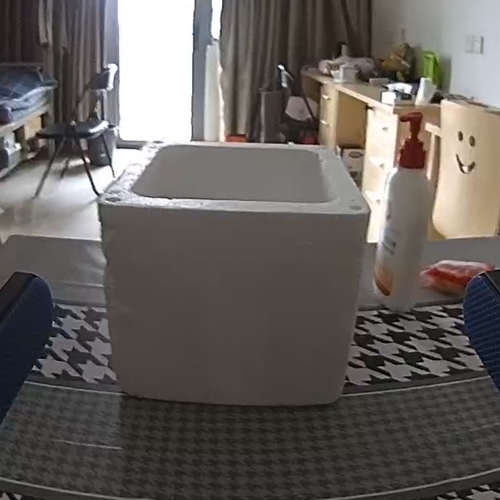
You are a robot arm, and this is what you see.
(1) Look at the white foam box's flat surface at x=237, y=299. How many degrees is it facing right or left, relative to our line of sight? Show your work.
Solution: Normal (right, down, forward): (-0.01, 0.44, -0.90)
Result: 2° left
